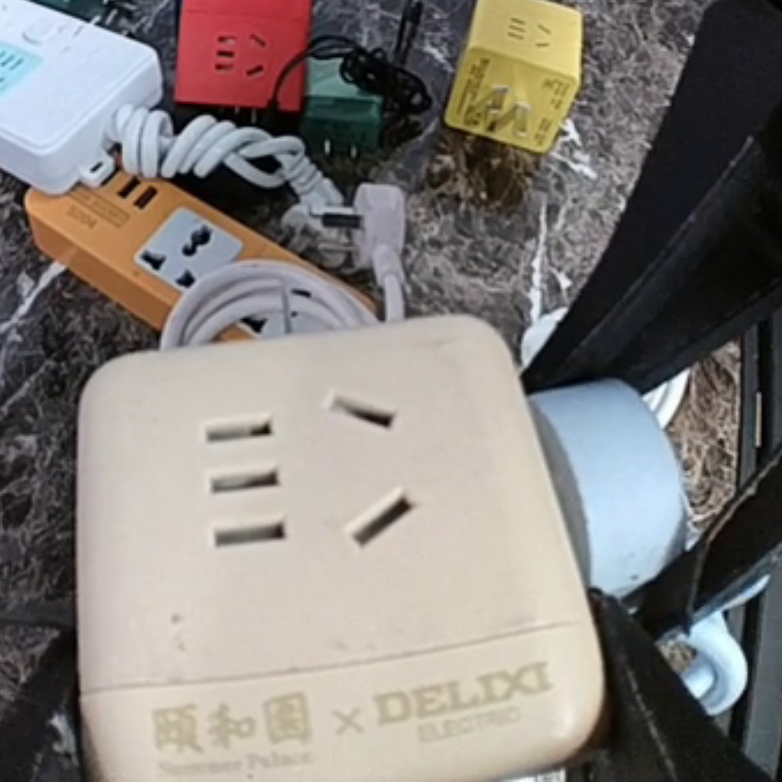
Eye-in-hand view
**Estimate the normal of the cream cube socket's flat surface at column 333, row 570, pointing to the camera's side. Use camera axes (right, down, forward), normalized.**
(0.04, -0.53, -0.85)

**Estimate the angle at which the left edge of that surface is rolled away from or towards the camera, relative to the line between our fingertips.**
towards the camera by 1 degree

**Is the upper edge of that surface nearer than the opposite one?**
no

